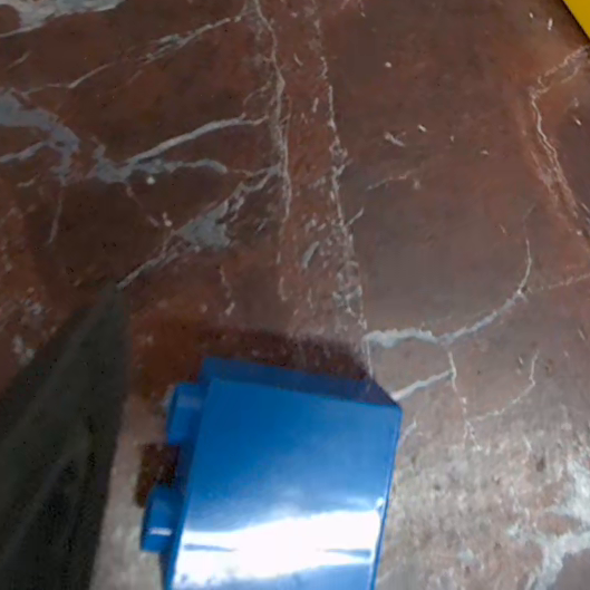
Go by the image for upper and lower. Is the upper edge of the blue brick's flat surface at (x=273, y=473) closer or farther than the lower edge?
Closer.
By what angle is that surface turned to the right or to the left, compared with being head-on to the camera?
12 degrees right.
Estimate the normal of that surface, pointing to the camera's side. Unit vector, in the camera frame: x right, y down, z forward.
x=0.21, y=0.19, z=-0.96
